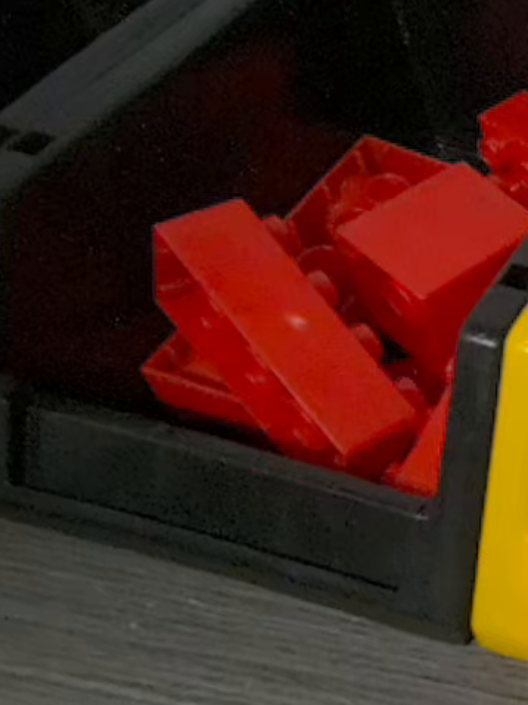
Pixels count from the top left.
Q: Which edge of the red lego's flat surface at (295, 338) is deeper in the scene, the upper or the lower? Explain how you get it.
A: Normal (right, down, forward): [-0.04, -0.38, -0.92]
Result: Upper.
